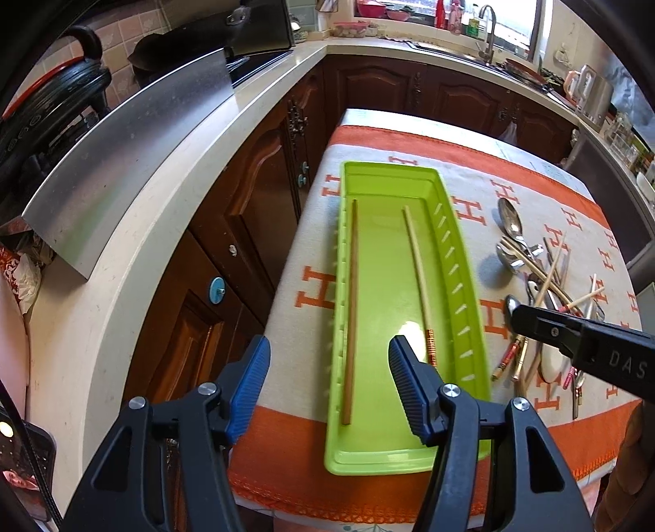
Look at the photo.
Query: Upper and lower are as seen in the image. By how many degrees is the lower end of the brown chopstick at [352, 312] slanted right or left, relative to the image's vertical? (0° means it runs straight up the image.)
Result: Left by 2 degrees.
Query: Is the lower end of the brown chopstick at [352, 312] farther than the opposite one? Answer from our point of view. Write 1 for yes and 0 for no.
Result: 0
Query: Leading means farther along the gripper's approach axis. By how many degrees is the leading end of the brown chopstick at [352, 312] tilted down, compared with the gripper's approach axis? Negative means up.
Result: -45
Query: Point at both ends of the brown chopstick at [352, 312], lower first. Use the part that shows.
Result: [346, 425] and [354, 199]
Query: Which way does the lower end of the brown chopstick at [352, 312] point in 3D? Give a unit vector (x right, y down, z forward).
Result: x=-0.08, y=0.84, z=-0.53
